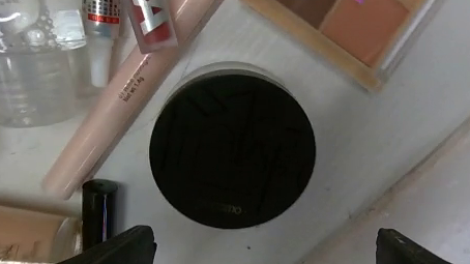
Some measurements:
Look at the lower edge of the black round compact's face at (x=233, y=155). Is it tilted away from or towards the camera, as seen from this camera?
Away from the camera
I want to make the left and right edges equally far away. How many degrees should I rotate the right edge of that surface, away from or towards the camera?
Turn it 1 degree towards the camera
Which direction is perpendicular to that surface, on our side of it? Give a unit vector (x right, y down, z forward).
x=0.01, y=0.27, z=-0.96
